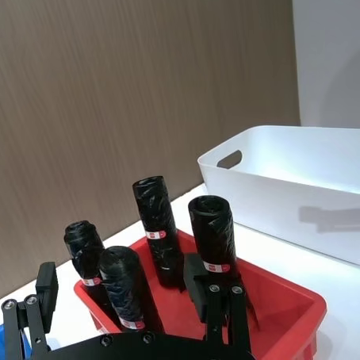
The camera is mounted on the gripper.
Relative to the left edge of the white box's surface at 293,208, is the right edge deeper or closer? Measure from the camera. closer
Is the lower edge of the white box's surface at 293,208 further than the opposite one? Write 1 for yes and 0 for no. 1
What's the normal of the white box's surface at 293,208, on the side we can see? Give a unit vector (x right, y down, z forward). (-0.68, 0.50, -0.53)
